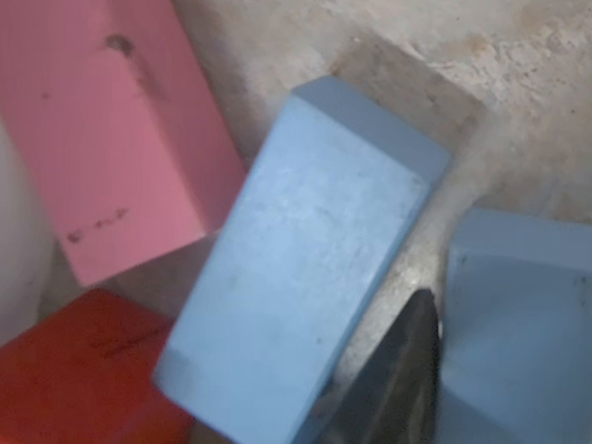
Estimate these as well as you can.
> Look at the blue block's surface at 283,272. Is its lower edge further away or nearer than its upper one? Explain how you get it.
Normal (right, down, forward): [-0.47, 0.41, -0.78]
Result: Further away
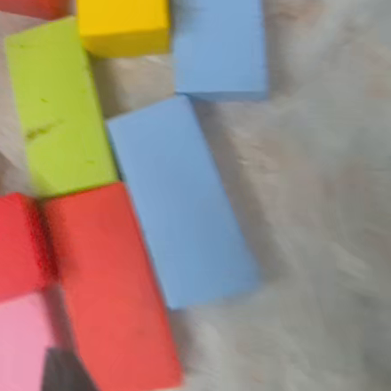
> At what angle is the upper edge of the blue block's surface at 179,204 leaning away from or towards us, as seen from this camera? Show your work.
Normal (right, down, forward): [0.01, -0.08, -1.00]
Result: 4 deg away
